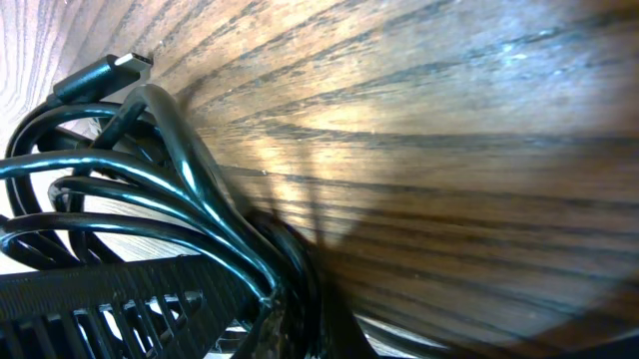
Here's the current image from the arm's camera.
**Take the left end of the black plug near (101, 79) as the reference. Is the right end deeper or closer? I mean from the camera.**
Closer

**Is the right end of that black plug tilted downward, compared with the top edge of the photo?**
No

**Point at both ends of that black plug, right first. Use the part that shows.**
(147, 56) and (51, 105)

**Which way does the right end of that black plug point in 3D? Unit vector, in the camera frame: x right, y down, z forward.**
(0.91, -0.39, -0.11)

